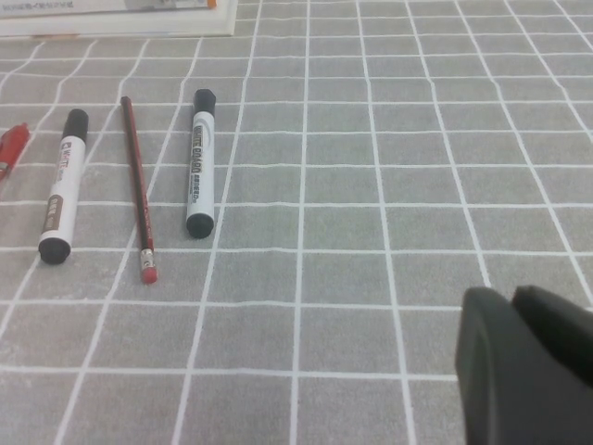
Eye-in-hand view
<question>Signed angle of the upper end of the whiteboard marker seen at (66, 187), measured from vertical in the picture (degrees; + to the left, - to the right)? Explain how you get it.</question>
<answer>Ends: upper (79, 109); lower (53, 264)
Result: -9</answer>
